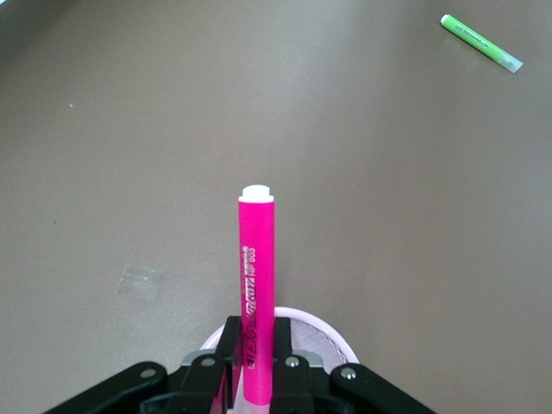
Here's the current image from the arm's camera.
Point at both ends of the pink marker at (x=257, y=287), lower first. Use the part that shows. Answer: (x=258, y=405) and (x=257, y=184)
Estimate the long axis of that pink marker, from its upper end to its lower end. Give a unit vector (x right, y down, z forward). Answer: (0.00, 0.99, 0.15)
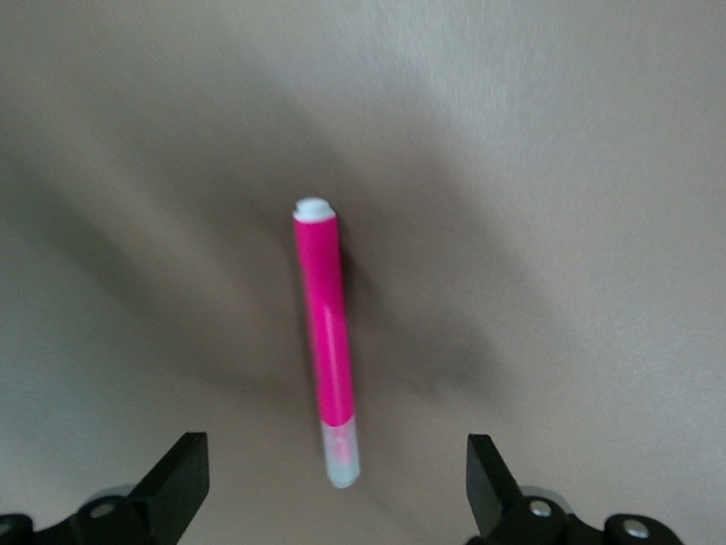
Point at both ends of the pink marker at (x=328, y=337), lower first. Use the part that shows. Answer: (x=344, y=487) and (x=314, y=197)
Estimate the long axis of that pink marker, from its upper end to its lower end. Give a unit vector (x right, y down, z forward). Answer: (0.06, 0.93, 0.37)
